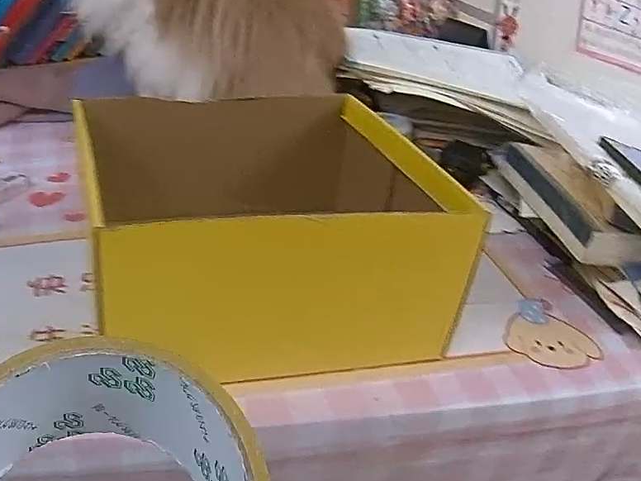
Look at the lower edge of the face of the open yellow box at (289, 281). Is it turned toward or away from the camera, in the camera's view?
away

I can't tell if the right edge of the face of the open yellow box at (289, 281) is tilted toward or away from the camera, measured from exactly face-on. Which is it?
away

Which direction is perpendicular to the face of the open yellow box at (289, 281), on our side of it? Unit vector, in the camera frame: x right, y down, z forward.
(0.38, 0.51, -0.77)

